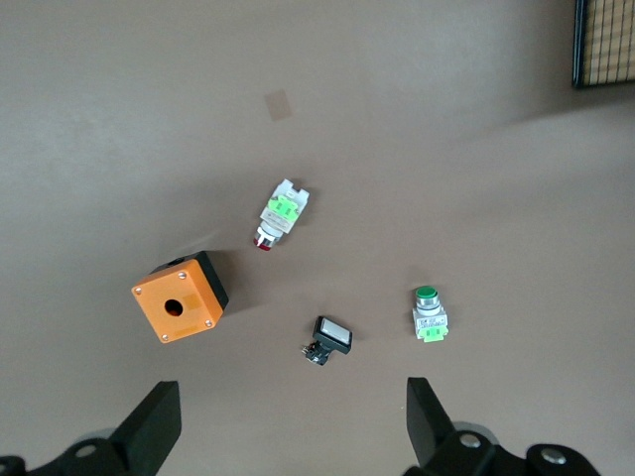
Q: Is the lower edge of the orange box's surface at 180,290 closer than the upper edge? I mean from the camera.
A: no
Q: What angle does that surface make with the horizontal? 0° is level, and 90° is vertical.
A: 1°
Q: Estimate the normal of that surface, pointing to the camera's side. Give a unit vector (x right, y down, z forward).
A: [-0.05, 0.30, -0.95]
